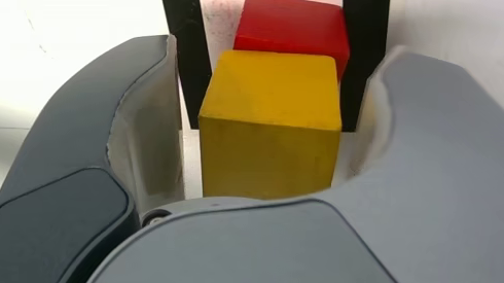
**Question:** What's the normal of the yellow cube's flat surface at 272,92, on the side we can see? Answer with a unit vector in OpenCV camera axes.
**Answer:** x=0.02, y=-0.69, z=-0.72

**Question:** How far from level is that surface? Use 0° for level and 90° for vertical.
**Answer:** 87 degrees

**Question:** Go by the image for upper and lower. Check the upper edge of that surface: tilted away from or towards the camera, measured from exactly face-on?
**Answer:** away

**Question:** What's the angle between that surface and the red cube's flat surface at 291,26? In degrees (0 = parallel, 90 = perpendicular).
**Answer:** 7 degrees

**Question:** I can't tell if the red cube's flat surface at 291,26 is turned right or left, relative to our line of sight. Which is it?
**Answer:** right

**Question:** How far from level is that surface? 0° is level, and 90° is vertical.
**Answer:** 87 degrees

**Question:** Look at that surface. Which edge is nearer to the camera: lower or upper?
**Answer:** lower

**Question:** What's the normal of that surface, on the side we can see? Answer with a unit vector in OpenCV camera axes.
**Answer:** x=0.14, y=-0.69, z=-0.71

